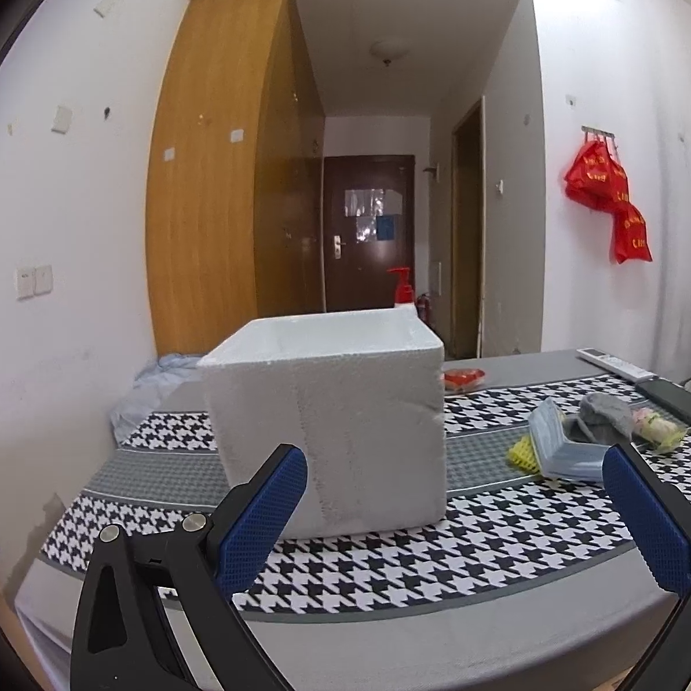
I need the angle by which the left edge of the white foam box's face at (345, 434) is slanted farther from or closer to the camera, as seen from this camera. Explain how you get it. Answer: Normal (right, down, forward): (0.02, 0.25, -0.97)
Result: 2° closer
